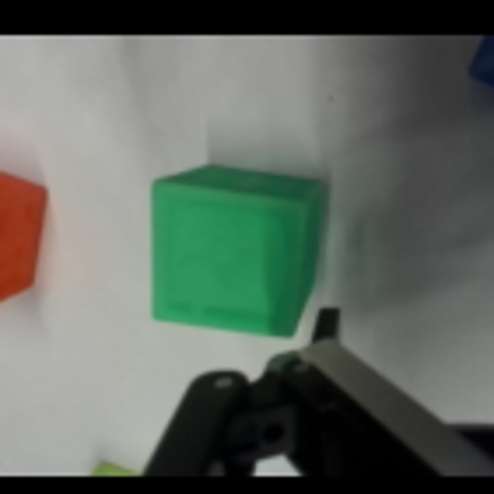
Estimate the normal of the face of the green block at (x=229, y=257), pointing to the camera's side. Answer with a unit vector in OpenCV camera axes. x=-0.28, y=0.22, z=-0.93
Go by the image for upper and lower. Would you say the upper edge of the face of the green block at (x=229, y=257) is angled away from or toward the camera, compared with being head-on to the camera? Toward.
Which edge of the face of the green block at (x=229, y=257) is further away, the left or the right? Left.
